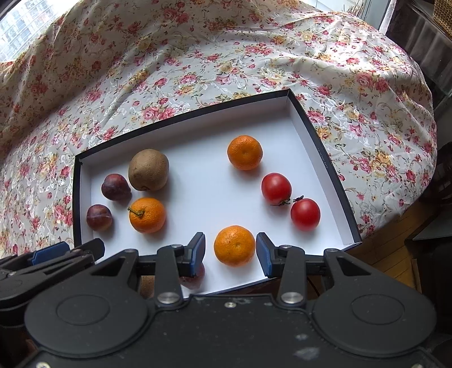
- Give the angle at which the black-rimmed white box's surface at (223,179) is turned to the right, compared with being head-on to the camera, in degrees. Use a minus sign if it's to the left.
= -6
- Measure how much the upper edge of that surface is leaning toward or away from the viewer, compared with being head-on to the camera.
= Away from the viewer by 21 deg.
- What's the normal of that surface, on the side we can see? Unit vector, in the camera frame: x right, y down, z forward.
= (-0.08, -0.34, -0.94)
